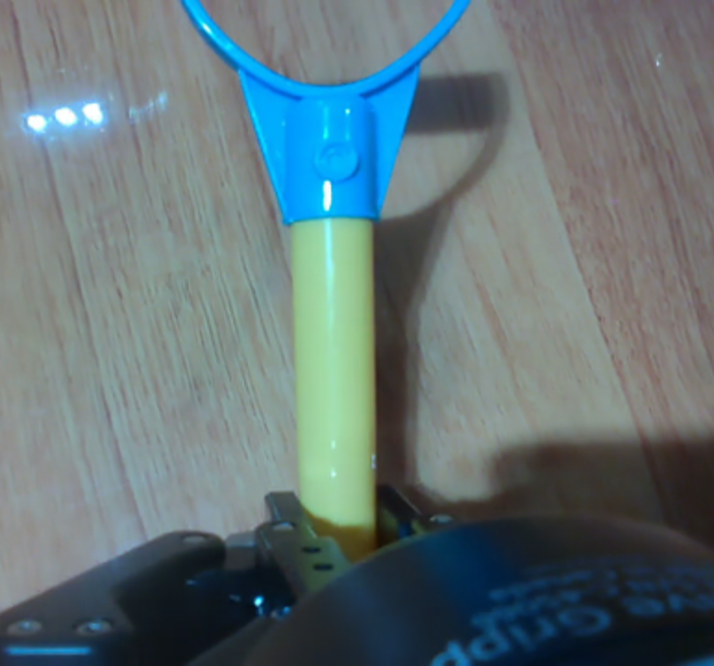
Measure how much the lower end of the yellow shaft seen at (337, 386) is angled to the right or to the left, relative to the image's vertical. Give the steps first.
Ends: lower (340, 559); upper (334, 219)
Result: 1 degree right
